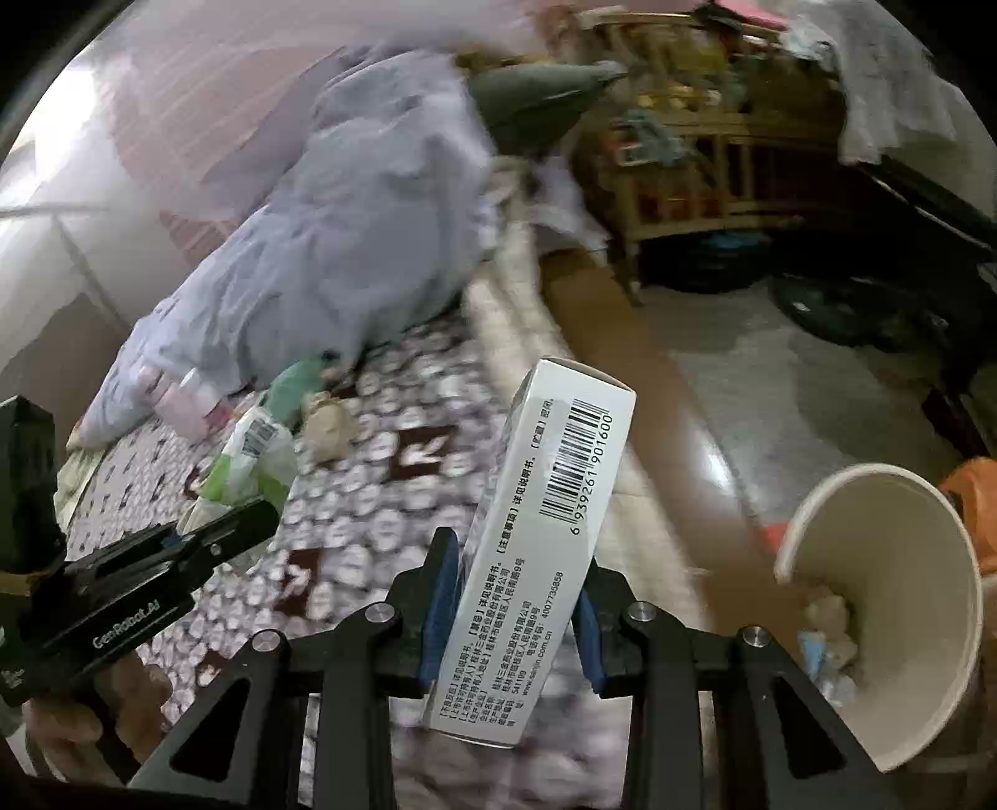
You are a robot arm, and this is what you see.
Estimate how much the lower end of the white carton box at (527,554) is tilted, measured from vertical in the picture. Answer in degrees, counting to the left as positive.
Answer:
17
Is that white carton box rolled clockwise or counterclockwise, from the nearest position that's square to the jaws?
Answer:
CW
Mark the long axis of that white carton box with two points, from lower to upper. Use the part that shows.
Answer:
(466,739) and (579,363)
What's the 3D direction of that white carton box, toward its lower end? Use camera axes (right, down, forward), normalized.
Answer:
x=-0.28, y=0.94, z=-0.21
